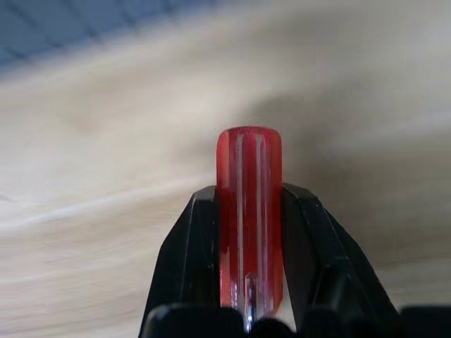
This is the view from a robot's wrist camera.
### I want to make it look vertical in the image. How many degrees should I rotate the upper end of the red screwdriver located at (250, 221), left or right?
turn it 1 degree right

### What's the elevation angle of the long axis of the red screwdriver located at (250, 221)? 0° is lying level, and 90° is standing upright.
9 degrees

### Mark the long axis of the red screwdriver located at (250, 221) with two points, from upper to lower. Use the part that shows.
(248, 126) and (251, 327)

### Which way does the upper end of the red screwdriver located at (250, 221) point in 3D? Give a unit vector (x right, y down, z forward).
[-0.01, -1.00, 0.08]

